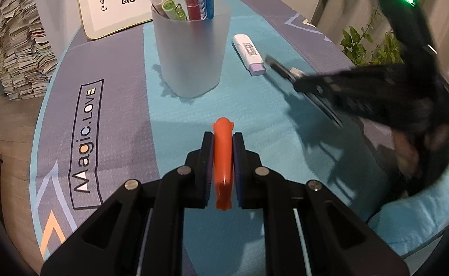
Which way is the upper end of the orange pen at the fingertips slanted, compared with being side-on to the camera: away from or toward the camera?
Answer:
away
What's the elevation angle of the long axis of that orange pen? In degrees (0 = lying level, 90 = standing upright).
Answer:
0 degrees
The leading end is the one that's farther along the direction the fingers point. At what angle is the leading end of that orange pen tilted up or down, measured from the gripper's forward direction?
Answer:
35 degrees up
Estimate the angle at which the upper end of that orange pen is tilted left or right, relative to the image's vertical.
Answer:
1 degree left
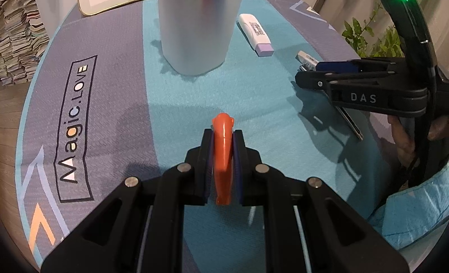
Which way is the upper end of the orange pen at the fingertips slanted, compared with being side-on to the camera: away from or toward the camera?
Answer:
away
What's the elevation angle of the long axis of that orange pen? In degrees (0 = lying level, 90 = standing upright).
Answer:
5 degrees
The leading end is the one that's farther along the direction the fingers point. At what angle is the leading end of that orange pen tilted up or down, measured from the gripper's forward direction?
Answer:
43 degrees up
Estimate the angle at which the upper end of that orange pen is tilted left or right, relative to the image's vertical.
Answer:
2 degrees left
